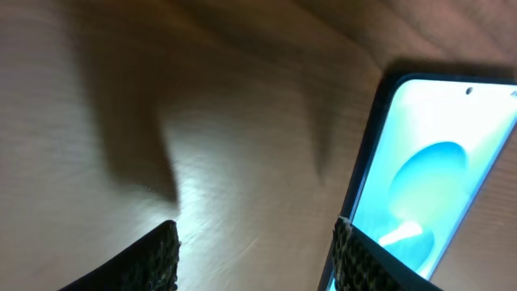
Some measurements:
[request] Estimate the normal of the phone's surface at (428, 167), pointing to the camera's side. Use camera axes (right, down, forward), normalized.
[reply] [0.23, 0.44, -0.87]
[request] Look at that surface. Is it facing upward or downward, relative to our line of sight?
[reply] Down
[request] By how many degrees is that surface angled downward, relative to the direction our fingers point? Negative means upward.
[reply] 0
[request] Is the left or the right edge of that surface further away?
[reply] Right
